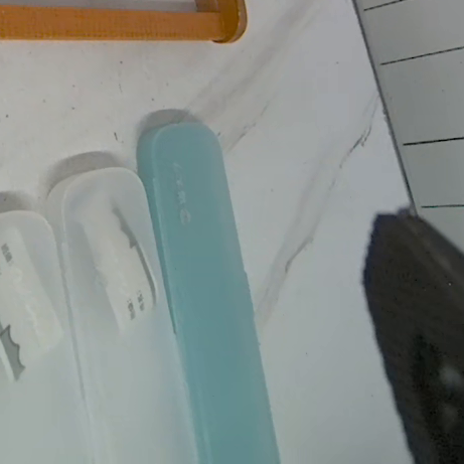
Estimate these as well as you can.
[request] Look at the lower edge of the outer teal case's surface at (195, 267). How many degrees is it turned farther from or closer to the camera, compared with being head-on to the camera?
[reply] 5° farther
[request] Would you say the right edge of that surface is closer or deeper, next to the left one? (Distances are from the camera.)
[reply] deeper
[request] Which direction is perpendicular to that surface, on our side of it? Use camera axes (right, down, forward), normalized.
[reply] x=0.79, y=0.01, z=-0.62
